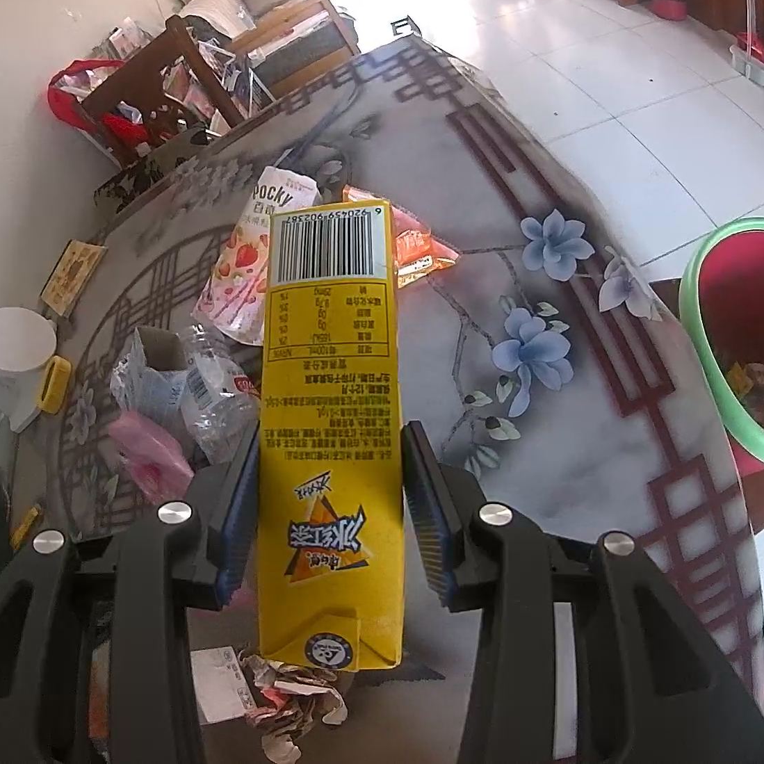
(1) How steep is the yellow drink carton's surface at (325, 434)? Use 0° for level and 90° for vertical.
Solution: 26°
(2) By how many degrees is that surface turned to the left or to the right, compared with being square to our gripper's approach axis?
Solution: left by 8°
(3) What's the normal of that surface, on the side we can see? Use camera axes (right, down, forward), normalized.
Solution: [0.00, -0.17, -0.99]
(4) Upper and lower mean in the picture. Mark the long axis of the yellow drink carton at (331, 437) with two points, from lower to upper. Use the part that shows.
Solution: (328, 672) and (333, 198)
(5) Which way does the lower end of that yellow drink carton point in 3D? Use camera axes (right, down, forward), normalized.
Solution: [0.02, 0.99, -0.17]
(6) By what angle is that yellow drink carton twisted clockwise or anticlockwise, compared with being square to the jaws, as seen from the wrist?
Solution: clockwise by 1°
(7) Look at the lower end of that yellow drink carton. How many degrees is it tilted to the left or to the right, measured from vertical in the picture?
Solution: left by 1°
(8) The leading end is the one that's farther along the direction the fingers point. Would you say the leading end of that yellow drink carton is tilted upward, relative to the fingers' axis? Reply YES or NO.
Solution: YES
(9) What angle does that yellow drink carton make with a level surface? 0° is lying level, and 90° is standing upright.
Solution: 12°
